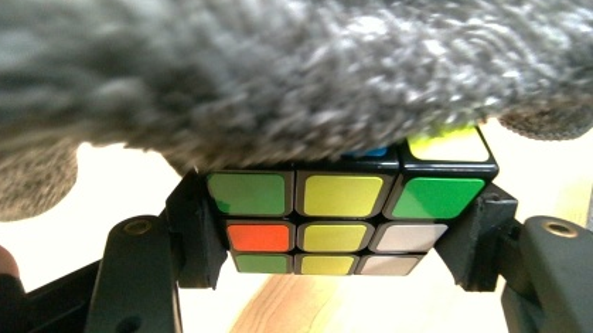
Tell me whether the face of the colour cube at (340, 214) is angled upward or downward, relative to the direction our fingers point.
Downward.
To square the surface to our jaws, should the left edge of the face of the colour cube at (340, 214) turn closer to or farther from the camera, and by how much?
Turn it 1° closer to the camera.
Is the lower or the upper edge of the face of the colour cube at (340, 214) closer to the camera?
The upper edge.
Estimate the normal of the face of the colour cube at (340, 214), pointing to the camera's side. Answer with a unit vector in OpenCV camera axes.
(-0.01, 0.72, -0.69)
